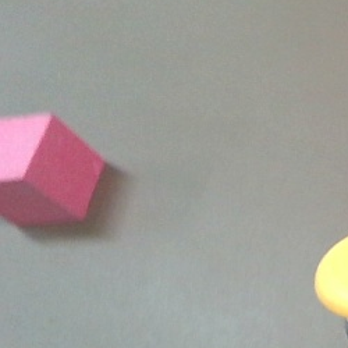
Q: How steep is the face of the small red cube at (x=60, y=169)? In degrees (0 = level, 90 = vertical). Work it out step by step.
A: Normal (right, down, forward): (0.81, -0.12, -0.57)
Up: (-0.50, -0.56, -0.66)
Result: 88 deg
